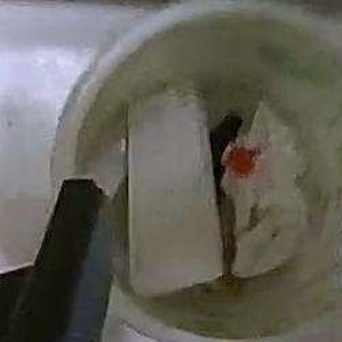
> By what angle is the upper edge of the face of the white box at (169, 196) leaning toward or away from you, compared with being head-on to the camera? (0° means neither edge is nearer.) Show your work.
Normal (right, down, forward): x=0.03, y=-0.09, z=-1.00
Result: Away from me by 4°.
